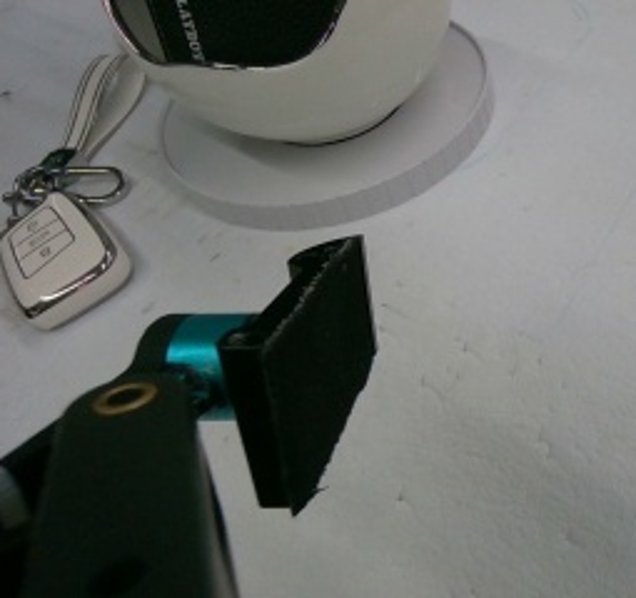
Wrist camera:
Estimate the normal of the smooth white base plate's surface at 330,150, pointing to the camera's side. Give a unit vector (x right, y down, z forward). [-0.34, -0.56, -0.76]
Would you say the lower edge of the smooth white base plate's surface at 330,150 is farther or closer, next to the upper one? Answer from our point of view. Closer.
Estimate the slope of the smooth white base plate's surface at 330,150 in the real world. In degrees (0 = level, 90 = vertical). 2 degrees.
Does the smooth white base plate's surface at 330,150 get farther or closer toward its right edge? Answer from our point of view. Closer.
